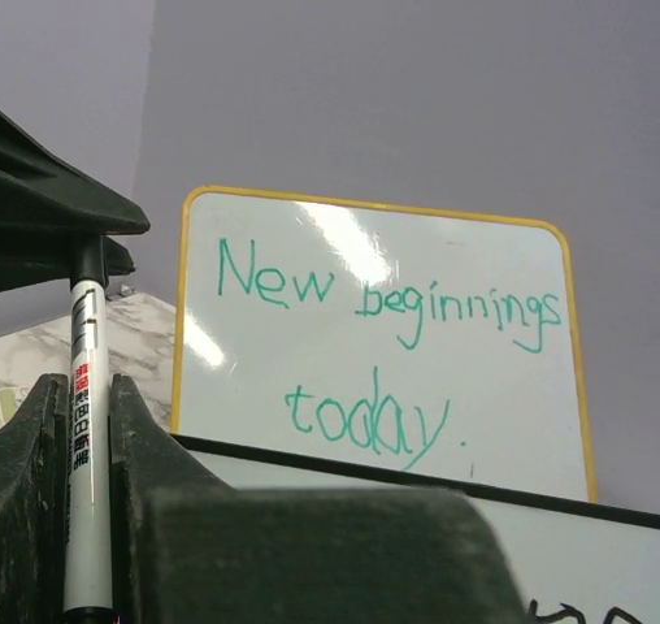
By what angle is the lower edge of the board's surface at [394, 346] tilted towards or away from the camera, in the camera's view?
11° towards
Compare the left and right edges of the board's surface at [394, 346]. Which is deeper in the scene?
Right
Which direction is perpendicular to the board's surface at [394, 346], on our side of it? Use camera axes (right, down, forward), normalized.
x=0.41, y=-0.21, z=-0.89
